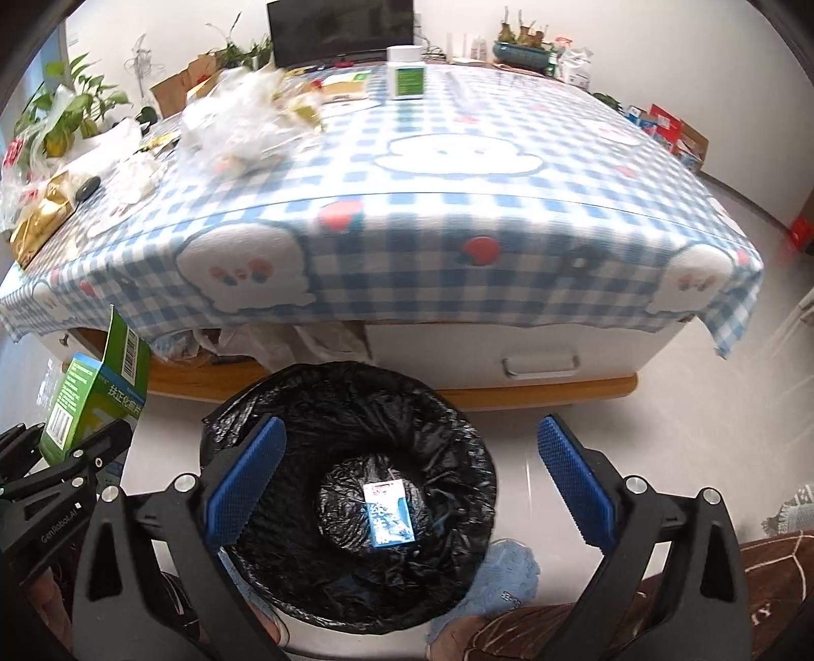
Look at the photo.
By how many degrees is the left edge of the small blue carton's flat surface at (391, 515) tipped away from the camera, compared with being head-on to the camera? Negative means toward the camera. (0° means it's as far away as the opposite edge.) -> 3
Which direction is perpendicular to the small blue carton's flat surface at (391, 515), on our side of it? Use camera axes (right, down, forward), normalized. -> x=0.00, y=-0.60, z=-0.80
